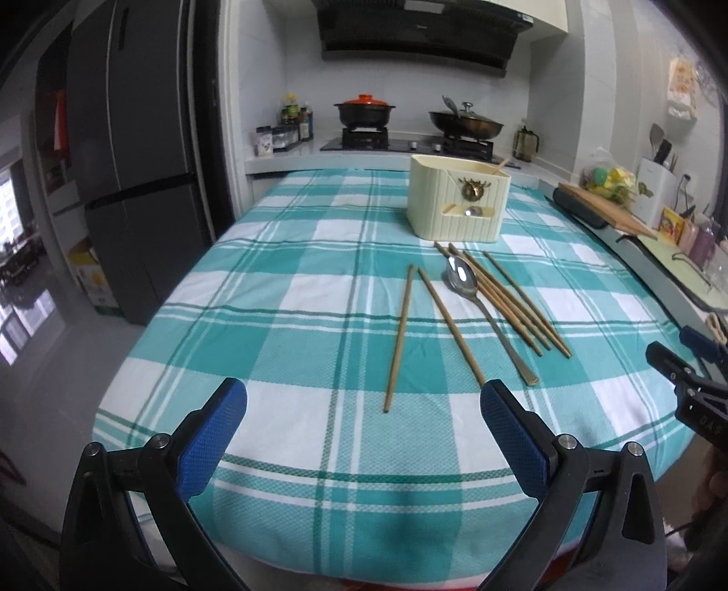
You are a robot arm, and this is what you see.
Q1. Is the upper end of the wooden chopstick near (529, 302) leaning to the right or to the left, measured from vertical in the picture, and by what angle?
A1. left by 39 deg

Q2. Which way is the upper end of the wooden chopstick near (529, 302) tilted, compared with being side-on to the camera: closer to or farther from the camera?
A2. farther

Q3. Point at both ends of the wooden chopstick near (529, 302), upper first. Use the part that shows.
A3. (483, 250) and (570, 356)

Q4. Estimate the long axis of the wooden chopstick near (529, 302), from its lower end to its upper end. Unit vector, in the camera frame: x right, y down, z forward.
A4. x=-0.15, y=-0.61, z=0.78

